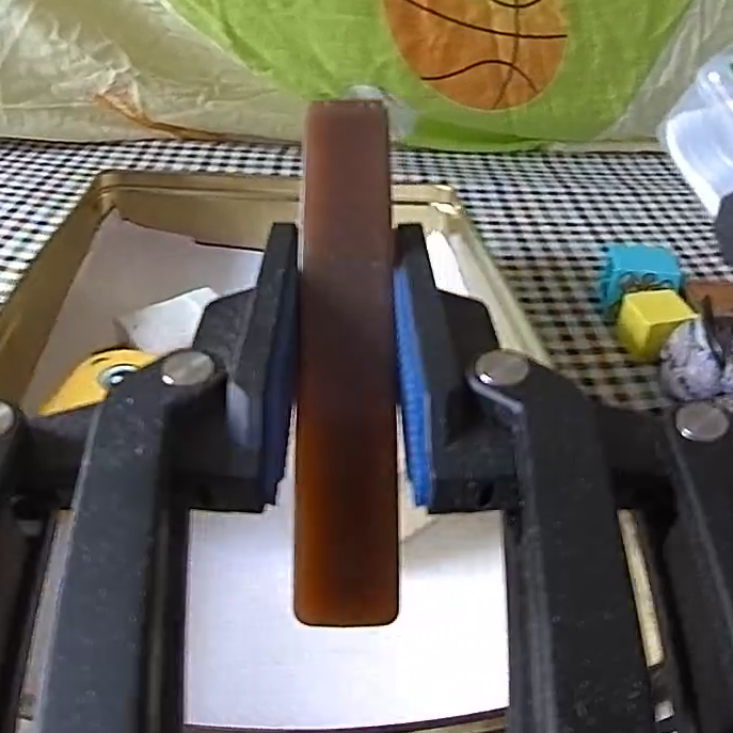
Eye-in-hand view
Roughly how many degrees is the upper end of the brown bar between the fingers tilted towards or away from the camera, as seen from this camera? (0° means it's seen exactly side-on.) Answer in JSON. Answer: {"direction": "away", "degrees": 6}
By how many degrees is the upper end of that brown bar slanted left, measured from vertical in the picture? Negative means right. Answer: -1
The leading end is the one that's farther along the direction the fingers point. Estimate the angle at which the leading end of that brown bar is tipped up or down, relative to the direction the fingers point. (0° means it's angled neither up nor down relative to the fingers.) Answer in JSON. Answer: {"direction": "up", "degrees": 44}
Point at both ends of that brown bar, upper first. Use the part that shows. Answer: column 348, row 101 and column 336, row 626
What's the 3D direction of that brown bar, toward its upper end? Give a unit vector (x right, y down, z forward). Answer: x=0.01, y=-1.00, z=0.09
